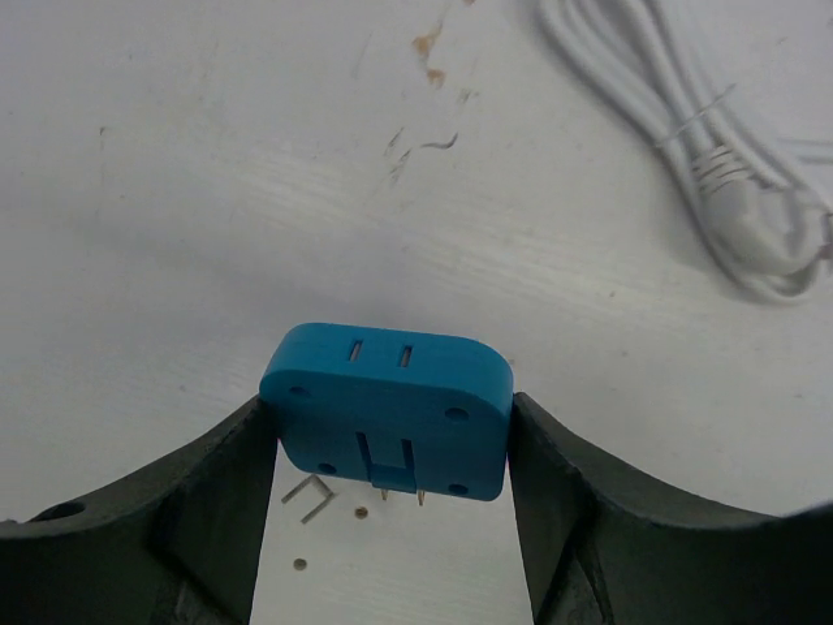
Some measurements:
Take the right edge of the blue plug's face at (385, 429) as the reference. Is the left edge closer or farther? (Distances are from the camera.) farther
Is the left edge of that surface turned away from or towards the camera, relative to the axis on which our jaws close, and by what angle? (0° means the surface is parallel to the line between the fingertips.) away by 11 degrees
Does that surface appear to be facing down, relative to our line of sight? yes
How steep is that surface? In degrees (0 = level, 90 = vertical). 39 degrees
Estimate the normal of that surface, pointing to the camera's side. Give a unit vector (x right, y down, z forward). x=-0.19, y=0.67, z=-0.72
